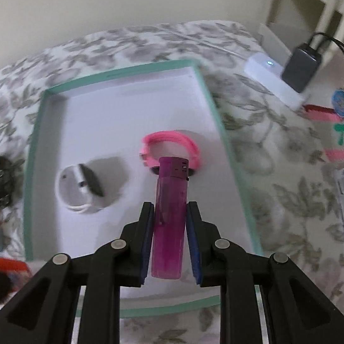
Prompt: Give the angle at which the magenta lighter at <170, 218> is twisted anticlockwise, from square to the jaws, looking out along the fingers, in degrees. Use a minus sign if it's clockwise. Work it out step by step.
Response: Ends: upper <174, 156>; lower <166, 279>
Axis, lower to upper (right, down, forward): x=0.06, y=-0.97, z=0.23
Fingers: x=-0.02, y=-0.33, z=0.94
Result: -5

